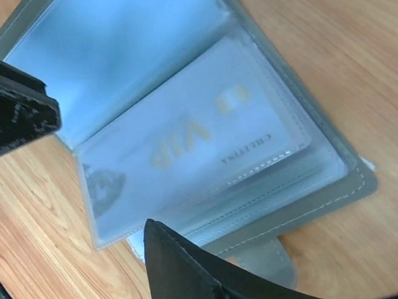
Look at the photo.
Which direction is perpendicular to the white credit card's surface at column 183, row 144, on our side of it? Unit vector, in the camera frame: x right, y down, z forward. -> x=-0.36, y=-0.18, z=-0.92
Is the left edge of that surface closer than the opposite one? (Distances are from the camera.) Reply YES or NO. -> NO
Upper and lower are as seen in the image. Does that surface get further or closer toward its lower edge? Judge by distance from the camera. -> closer
